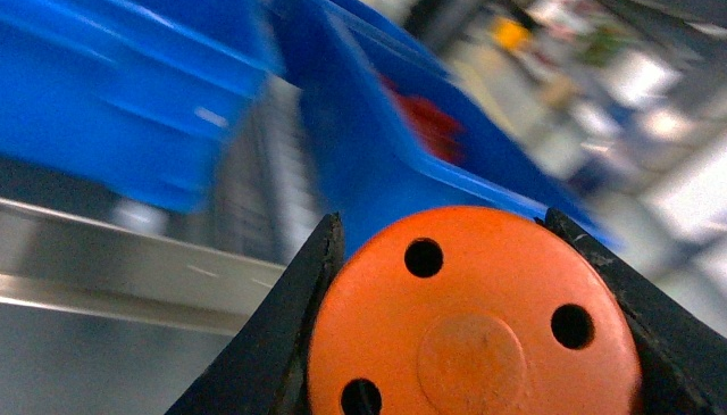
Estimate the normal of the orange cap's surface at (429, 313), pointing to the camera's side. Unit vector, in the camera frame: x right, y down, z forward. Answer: (-0.14, -0.23, -0.96)
